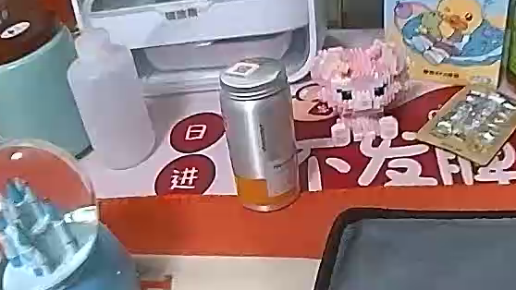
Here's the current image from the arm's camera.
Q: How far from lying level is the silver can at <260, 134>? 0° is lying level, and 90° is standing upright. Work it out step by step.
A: Ends: upper <248, 59>; lower <273, 210>
Axis, lower to upper (right, down, forward): (-0.16, -0.86, -0.48)
Up: (-0.15, -0.79, -0.60)
Result: 82°.
